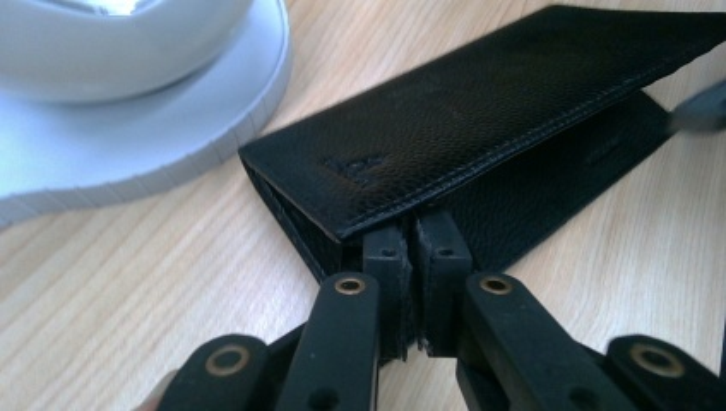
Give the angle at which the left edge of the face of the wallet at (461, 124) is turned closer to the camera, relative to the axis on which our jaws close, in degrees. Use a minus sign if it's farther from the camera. -11
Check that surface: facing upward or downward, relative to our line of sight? Up.
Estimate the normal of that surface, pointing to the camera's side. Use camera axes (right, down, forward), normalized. [-0.19, -0.74, -0.64]
